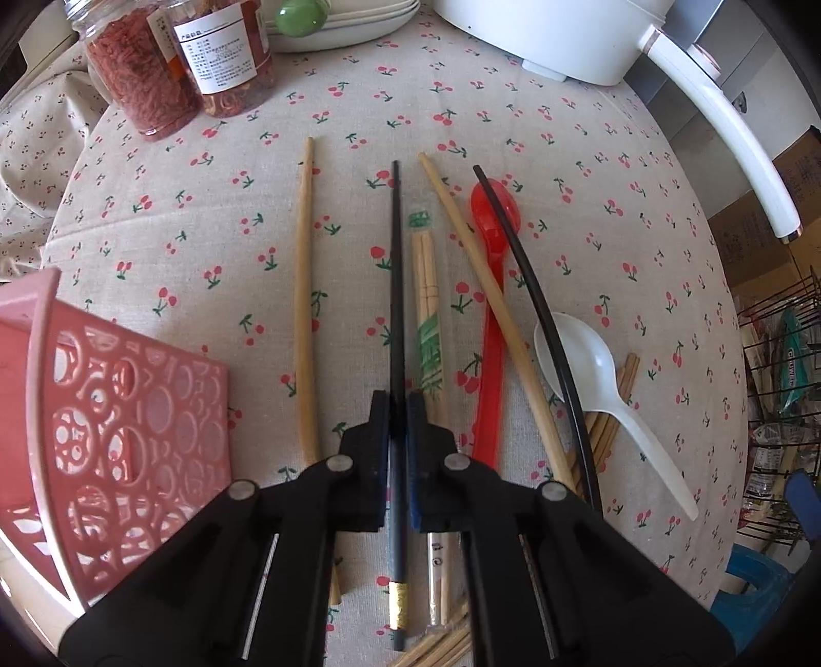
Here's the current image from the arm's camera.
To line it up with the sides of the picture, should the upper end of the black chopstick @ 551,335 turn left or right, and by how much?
Turn it 19 degrees right

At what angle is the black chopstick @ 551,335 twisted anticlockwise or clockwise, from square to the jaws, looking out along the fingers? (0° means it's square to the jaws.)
19 degrees anticlockwise

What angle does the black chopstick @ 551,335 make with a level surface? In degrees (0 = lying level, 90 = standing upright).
4 degrees

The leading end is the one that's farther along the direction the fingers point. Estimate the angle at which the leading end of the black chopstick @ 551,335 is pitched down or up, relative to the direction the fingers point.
60 degrees up

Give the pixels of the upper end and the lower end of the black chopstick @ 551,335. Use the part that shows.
474,165 and 595,515

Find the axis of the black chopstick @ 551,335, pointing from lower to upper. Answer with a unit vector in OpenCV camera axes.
[-0.29, -0.94, 0.20]

